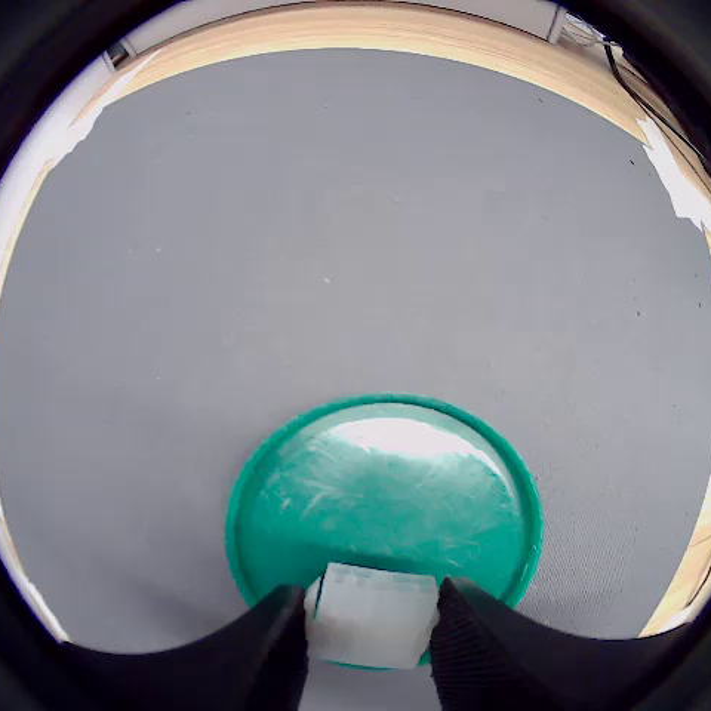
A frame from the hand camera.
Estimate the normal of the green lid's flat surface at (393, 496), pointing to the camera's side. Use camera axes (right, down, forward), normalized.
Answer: x=-0.05, y=-0.16, z=-0.99
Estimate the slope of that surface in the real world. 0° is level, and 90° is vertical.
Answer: 1°
